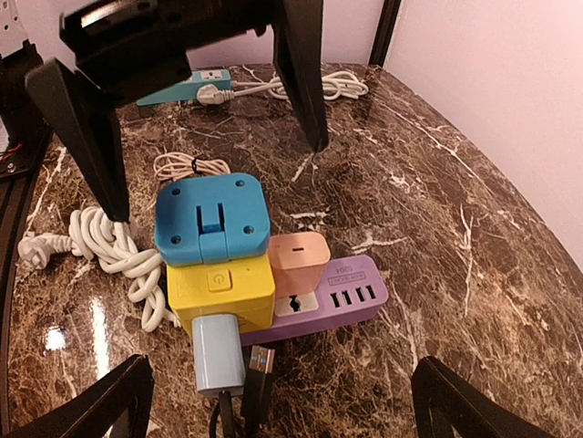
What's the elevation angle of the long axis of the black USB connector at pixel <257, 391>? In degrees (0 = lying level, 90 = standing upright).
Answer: 31 degrees
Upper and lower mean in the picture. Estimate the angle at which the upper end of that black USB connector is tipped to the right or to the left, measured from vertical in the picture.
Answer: Right by 9 degrees
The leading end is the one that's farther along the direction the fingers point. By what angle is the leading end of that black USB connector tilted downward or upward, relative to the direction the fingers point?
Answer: Up by 53 degrees
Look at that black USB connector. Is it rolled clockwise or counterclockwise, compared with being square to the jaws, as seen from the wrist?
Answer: CW
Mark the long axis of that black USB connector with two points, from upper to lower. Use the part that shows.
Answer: <264, 347> and <250, 436>
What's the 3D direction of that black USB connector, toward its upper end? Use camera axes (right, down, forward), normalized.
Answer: x=0.14, y=-0.97, z=0.20
